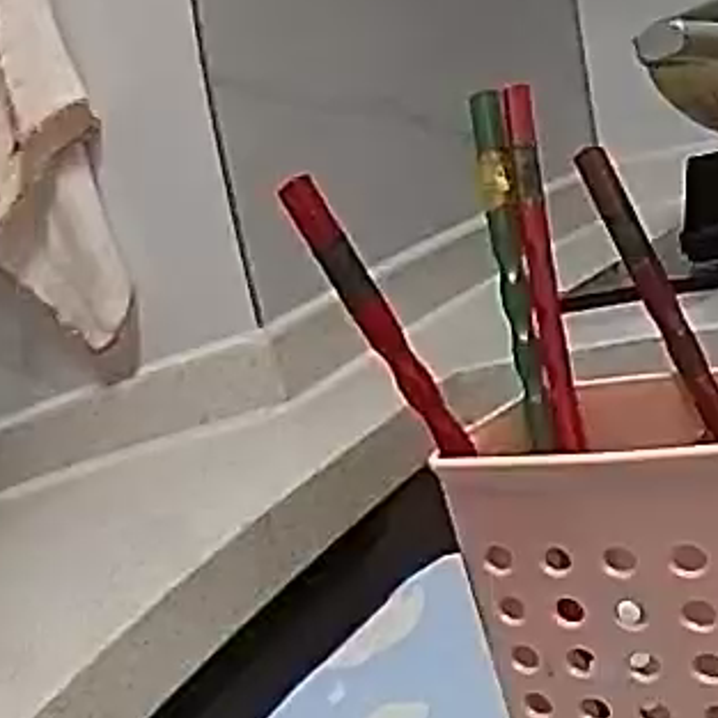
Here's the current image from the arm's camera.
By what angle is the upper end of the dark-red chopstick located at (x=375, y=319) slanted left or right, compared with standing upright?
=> 18° left.
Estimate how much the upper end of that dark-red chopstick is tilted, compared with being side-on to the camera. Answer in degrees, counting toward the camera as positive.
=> 1
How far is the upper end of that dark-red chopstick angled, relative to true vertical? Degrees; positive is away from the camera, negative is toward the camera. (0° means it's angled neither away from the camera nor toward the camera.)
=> 8
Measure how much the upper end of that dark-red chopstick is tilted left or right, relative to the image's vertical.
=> 32° left.
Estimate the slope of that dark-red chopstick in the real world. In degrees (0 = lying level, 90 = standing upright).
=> 71°.
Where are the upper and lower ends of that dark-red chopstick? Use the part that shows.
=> (x=289, y=178) and (x=464, y=460)
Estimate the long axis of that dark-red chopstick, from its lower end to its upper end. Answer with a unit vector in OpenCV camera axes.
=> x=-0.56, y=-0.83, z=-0.04
